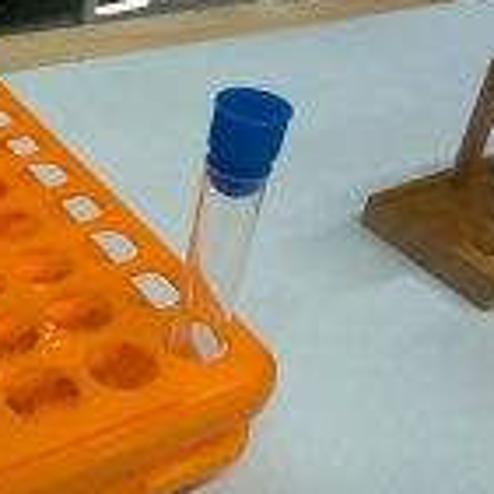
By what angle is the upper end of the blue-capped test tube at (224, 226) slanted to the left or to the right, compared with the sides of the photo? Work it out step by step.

Ends: upper (258, 89); lower (191, 358)
Result: Right by 14 degrees

